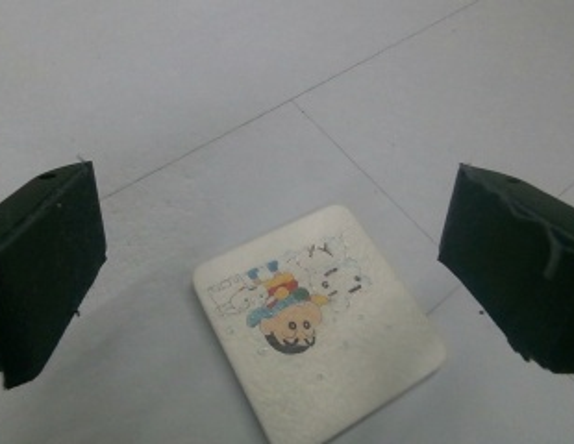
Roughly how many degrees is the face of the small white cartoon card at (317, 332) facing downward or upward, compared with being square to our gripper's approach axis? 45 degrees upward
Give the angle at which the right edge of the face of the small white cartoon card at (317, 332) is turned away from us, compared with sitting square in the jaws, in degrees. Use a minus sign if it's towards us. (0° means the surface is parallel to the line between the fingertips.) 4
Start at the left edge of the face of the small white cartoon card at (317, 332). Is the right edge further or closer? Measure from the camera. further
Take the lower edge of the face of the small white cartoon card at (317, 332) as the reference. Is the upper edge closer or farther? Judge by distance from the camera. farther
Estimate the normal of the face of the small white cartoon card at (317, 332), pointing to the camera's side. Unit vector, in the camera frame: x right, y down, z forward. x=0.16, y=-0.46, z=-0.87
